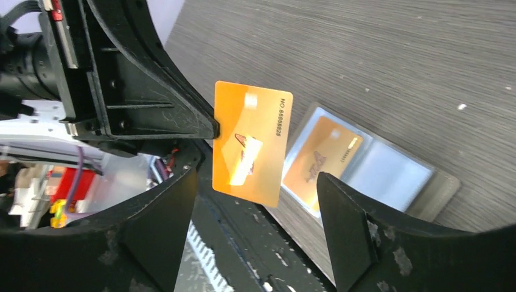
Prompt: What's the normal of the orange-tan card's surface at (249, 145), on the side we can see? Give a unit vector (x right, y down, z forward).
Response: x=-0.36, y=0.29, z=-0.88

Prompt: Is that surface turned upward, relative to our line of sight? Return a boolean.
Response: false

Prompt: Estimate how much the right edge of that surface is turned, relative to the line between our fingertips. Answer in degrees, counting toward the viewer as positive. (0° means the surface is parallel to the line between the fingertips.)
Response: 21

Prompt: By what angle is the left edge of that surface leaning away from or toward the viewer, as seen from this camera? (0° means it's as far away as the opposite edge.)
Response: away from the viewer by 24°

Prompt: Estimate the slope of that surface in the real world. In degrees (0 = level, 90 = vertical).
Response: 35°

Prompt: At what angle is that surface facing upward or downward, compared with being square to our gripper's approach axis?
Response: upward by 32°

